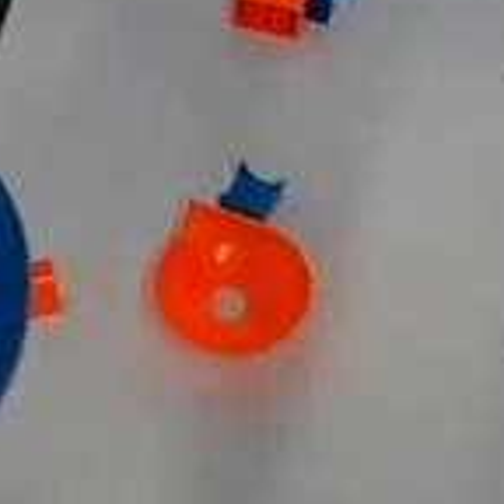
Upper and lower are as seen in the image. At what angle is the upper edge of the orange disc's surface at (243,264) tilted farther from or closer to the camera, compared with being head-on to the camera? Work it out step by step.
Normal (right, down, forward): (0.09, -0.33, -0.94)
Result: Farther by 19°
